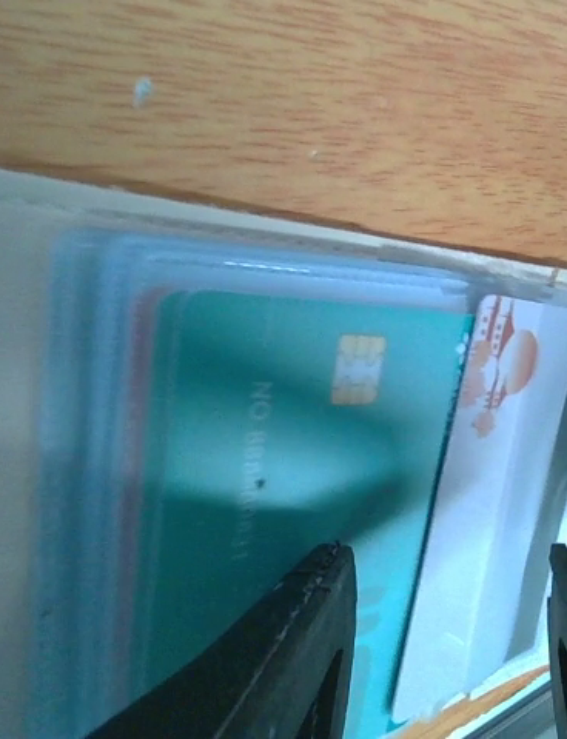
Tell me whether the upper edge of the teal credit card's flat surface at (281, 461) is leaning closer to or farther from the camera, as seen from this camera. Closer.
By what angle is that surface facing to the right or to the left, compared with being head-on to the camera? 26 degrees right.
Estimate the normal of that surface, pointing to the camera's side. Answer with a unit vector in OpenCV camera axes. x=0.39, y=0.29, z=-0.87
